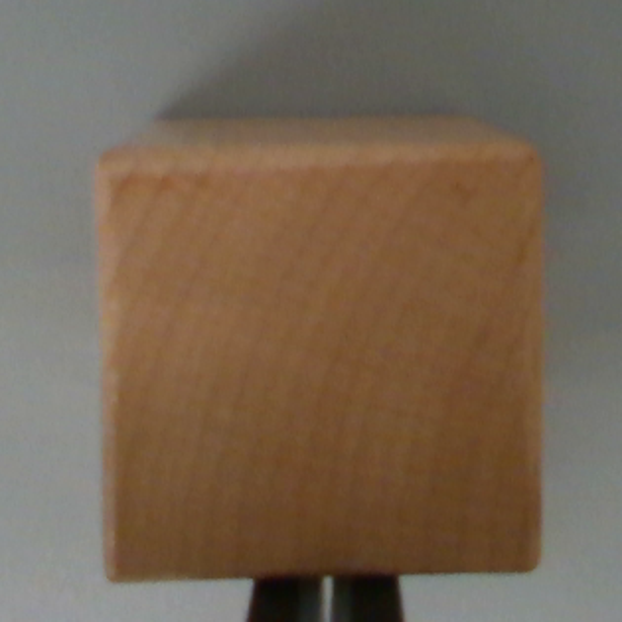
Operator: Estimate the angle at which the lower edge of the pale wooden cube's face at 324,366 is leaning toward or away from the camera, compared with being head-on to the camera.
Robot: 16° away
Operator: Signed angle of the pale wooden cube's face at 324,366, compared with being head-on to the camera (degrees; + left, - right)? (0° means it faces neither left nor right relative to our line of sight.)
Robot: -1
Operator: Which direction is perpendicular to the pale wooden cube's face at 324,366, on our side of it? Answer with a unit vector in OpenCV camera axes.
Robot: x=0.00, y=0.23, z=-0.97
